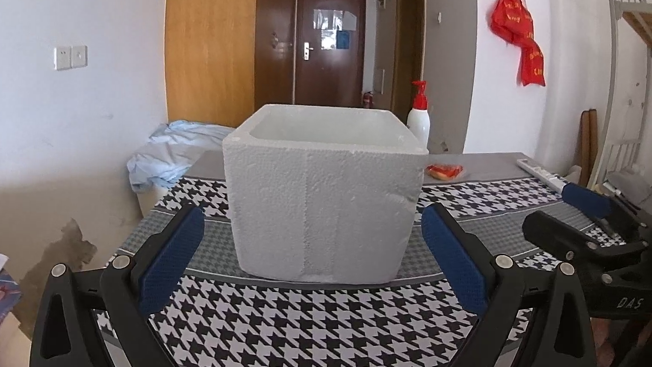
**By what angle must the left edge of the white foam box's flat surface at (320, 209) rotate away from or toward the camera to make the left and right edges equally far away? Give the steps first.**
Normal (right, down, forward): (-0.01, 0.47, -0.88)
Result: Turn it toward the camera by 2°

